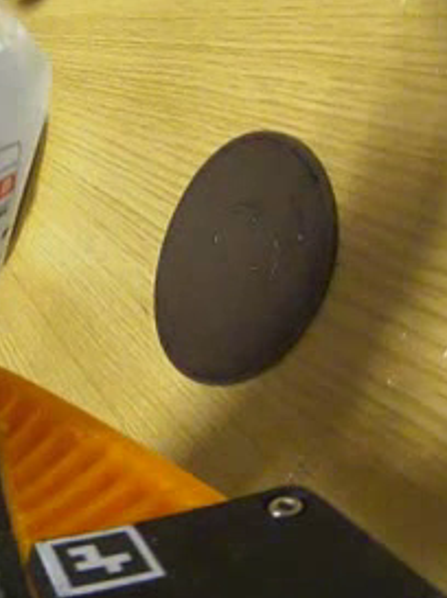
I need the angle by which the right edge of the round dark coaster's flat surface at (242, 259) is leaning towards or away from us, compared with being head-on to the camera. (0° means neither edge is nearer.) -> Towards by 48°.
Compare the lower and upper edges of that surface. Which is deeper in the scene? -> Upper.
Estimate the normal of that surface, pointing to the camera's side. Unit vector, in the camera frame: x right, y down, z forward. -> (-0.75, -0.13, -0.65)
